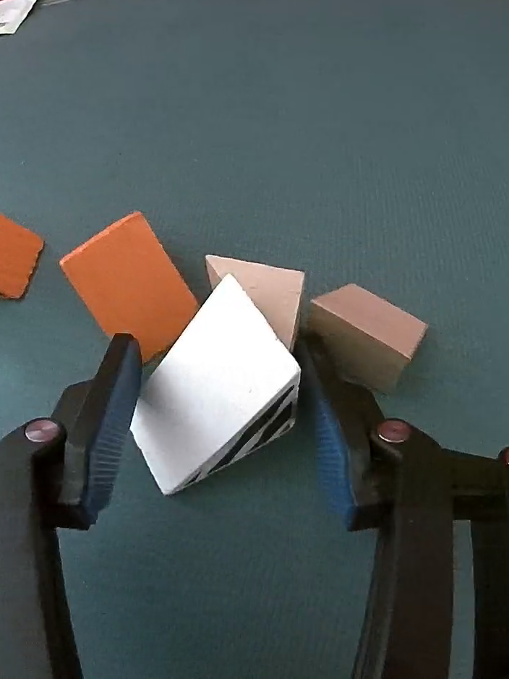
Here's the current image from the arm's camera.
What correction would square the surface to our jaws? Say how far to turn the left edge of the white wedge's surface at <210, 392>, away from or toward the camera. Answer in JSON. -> {"turn": "toward", "degrees": 37}
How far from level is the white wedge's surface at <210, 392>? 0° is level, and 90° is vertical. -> 39 degrees
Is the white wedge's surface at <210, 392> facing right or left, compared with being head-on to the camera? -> Left
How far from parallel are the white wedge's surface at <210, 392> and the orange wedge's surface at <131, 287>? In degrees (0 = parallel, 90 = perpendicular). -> 55 degrees
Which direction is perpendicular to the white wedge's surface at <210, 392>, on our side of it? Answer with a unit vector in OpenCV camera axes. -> x=-0.52, y=0.01, z=-0.85
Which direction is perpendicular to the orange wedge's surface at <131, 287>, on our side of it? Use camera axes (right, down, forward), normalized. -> x=0.38, y=0.22, z=-0.90
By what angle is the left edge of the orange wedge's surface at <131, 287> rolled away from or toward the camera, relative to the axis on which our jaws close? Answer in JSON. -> {"direction": "toward", "degrees": 17}
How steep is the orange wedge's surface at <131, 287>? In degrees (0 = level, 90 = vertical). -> 46 degrees
